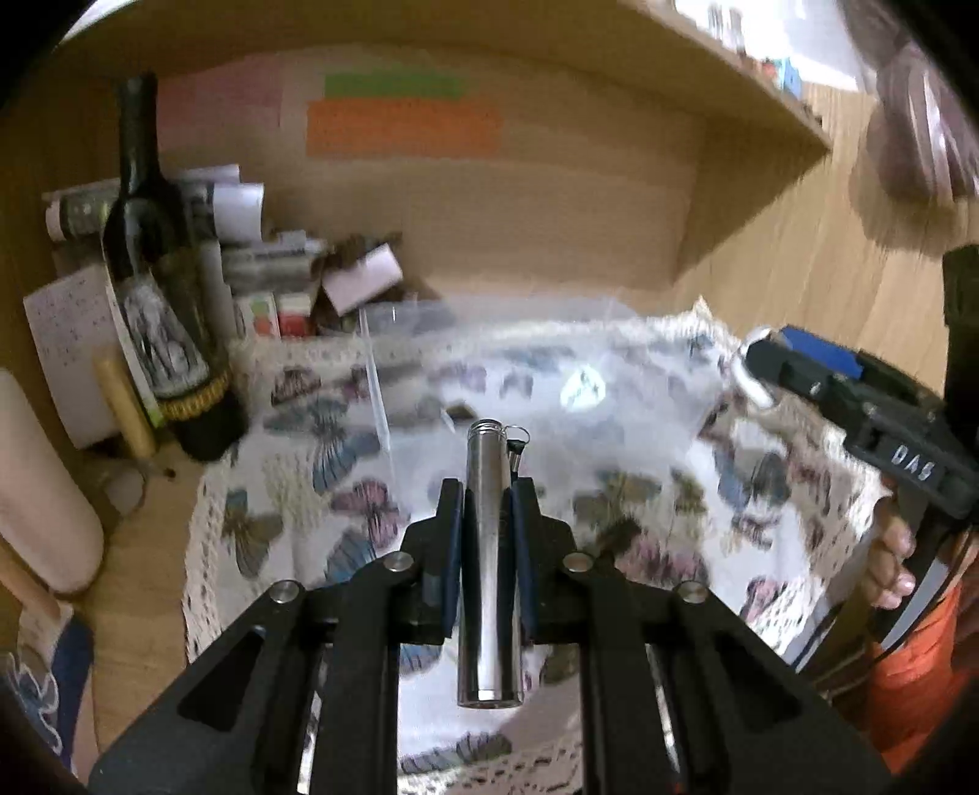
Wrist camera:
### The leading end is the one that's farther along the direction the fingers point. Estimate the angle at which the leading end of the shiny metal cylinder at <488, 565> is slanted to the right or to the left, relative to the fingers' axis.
left by 1°

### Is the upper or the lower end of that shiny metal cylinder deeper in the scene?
upper

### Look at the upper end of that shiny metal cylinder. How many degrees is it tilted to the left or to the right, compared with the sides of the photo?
left by 2°

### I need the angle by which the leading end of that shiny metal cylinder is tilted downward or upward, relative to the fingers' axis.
up by 27°

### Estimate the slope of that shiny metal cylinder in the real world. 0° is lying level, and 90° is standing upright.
5°

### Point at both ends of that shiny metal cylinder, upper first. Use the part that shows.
<484, 419> and <492, 707>

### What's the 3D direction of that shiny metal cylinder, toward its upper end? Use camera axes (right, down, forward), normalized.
[-0.02, -0.68, 0.73]

